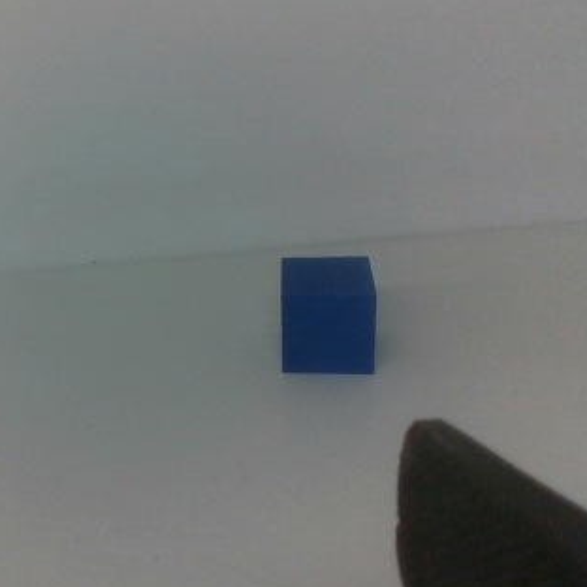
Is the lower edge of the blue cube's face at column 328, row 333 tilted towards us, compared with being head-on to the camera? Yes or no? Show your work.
Normal (right, down, forward): (-0.08, 0.53, -0.85)
Result: no
